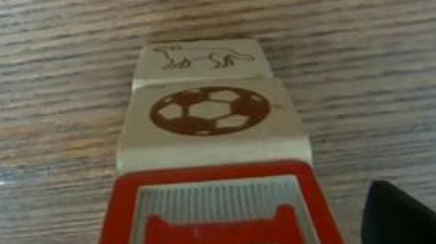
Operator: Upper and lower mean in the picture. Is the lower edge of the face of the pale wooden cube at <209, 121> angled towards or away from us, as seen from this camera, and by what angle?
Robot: towards by 62°
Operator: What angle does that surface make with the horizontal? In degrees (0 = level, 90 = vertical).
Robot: 88°
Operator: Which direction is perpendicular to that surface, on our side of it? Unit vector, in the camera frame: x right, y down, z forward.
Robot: (-0.03, -0.88, -0.48)
